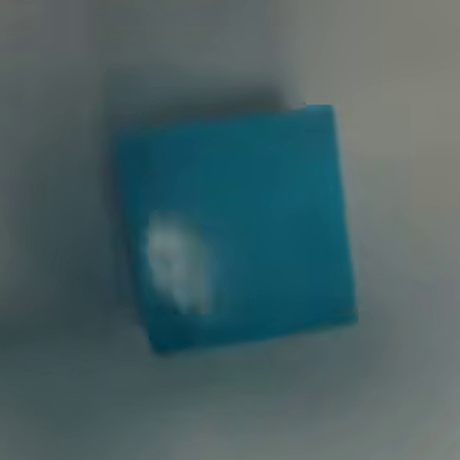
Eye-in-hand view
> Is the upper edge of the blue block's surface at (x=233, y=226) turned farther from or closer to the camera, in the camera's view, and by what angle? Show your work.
Normal (right, down, forward): (0.12, 0.00, -0.99)
Result: 0 degrees
